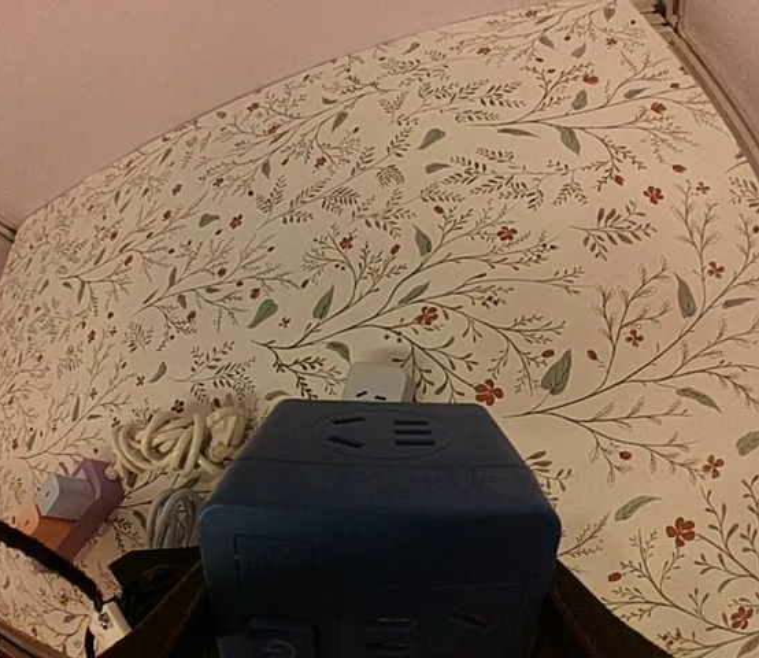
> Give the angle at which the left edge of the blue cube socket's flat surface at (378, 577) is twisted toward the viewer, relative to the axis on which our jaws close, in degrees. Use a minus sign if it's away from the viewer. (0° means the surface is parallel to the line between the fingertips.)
-1
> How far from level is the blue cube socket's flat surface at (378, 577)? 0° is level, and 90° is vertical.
34 deg
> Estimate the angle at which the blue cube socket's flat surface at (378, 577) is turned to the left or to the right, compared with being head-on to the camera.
0 deg
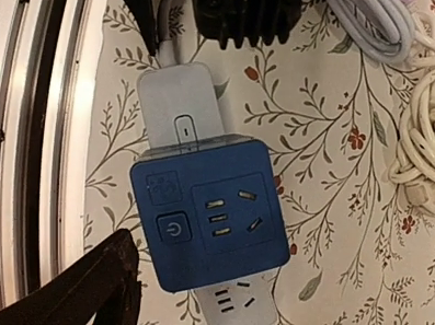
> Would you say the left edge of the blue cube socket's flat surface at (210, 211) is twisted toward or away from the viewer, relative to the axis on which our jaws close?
Toward the viewer
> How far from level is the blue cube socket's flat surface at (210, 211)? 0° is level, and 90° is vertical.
8 deg
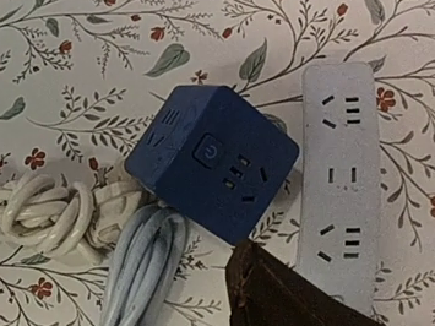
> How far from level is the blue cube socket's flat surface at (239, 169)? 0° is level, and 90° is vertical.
41 deg
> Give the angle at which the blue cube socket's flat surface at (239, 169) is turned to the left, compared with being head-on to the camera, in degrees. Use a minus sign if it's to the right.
-29
